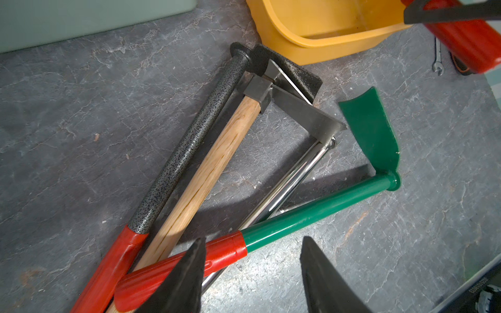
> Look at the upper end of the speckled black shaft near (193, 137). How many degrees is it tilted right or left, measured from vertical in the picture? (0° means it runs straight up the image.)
right by 32°
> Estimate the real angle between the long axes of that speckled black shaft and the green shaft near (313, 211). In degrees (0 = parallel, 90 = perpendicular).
45°
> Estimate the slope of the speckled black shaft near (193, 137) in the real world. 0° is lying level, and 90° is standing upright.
1°
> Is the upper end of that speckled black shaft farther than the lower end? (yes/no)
yes
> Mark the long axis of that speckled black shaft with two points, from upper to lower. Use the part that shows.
(245, 53) and (134, 232)
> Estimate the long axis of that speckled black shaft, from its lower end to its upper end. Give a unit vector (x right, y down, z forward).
x=0.48, y=-0.85, z=0.19
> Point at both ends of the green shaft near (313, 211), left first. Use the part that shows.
(244, 242) and (394, 175)
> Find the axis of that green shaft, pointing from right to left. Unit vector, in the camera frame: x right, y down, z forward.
x=-0.92, y=0.24, z=-0.32
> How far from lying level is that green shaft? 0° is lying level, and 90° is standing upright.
5°
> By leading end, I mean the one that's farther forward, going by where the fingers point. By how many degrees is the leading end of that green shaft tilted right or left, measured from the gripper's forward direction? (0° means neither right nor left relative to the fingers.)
right by 67°
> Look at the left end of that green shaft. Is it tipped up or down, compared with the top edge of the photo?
down
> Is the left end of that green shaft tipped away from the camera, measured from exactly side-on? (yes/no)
no
